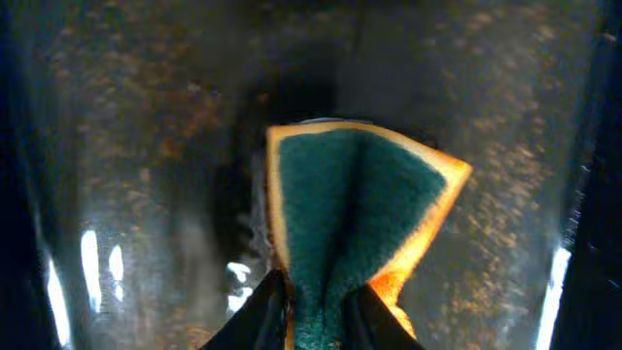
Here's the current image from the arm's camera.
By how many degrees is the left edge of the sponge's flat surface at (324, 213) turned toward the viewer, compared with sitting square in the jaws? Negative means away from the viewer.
-1
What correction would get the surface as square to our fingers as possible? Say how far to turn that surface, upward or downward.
turn it down by 38 degrees
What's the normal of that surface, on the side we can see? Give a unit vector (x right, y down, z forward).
(-0.01, -0.20, -0.98)
